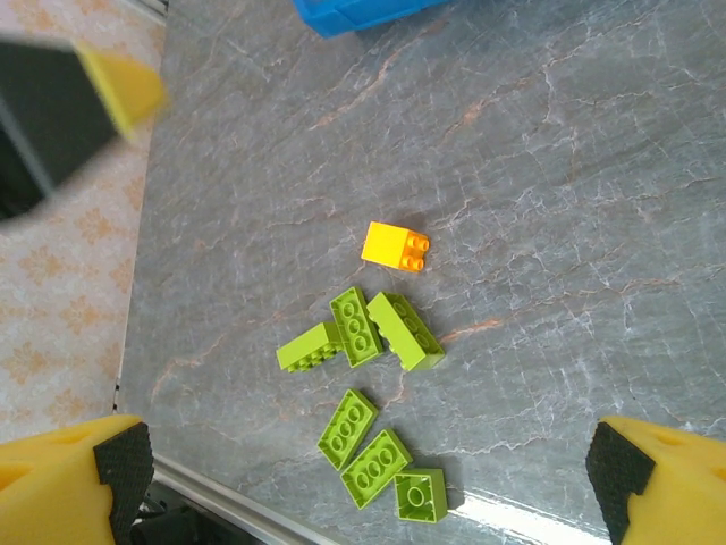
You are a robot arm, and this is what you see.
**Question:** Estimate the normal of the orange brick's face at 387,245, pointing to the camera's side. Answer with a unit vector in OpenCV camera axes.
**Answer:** (-0.59, -0.13, -0.79)

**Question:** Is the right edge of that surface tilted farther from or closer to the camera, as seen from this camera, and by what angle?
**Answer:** closer by 34 deg

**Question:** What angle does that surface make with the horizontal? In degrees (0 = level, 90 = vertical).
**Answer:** 1 deg

